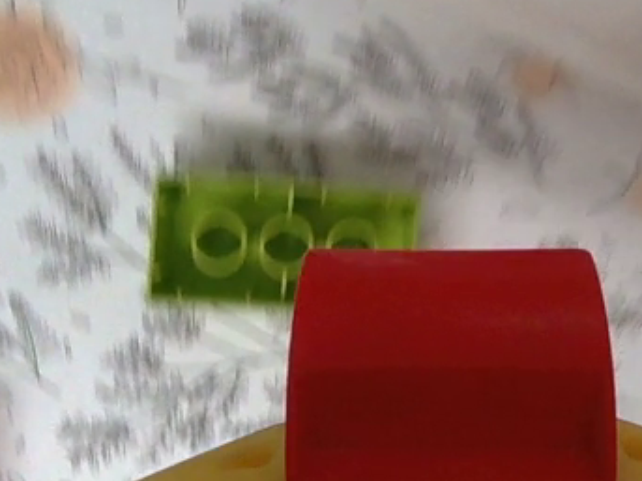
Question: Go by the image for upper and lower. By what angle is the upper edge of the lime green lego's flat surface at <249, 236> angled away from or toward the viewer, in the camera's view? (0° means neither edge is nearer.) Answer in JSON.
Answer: {"direction": "toward", "degrees": 5}

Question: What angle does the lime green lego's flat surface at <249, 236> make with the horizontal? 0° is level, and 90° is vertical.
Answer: 3 degrees

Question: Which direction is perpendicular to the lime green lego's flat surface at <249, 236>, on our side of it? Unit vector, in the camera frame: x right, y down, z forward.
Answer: x=0.06, y=0.10, z=-0.99

